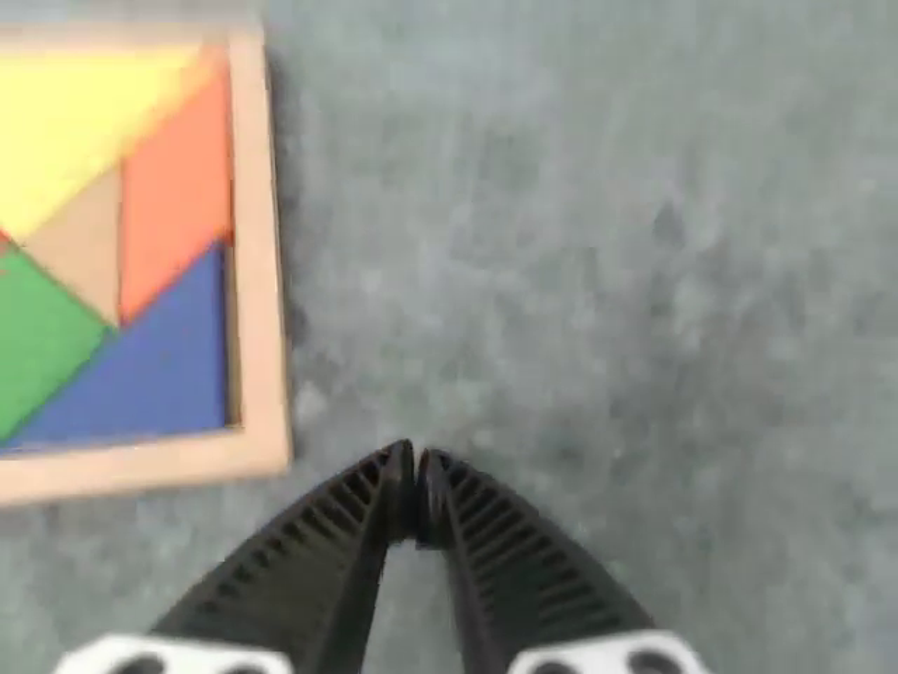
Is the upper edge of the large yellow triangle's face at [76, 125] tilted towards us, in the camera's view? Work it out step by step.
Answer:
Normal (right, down, forward): (0.09, -0.28, -0.96)
Result: No
